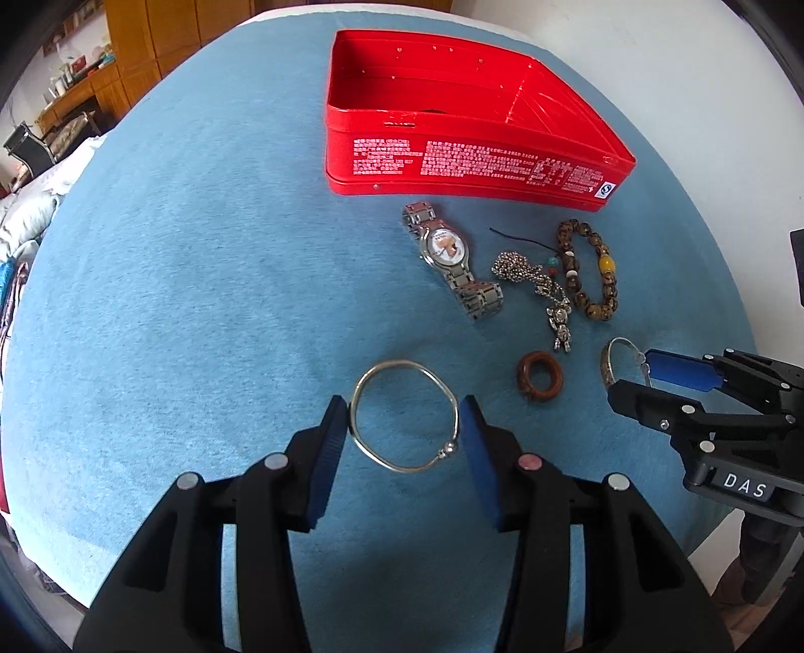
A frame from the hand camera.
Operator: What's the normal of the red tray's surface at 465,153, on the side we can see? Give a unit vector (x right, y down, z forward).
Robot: (0.14, 0.92, -0.37)
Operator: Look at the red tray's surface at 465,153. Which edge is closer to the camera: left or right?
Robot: Left
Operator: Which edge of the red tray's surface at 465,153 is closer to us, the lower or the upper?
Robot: Upper
